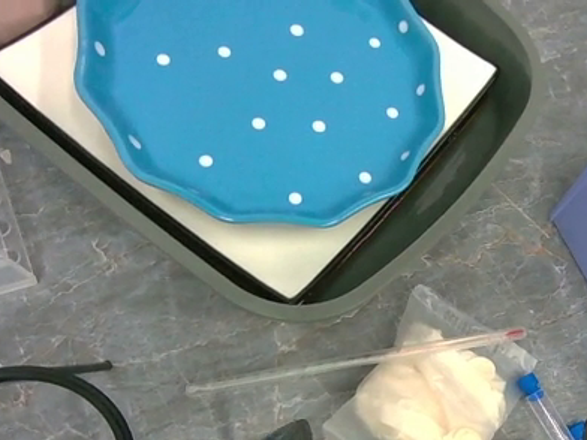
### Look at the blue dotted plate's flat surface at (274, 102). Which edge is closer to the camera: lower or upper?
Lower

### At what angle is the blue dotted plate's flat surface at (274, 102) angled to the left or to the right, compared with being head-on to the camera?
Right by 3°

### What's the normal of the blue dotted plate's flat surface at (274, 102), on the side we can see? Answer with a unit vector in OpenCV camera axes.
x=0.05, y=-0.41, z=-0.91

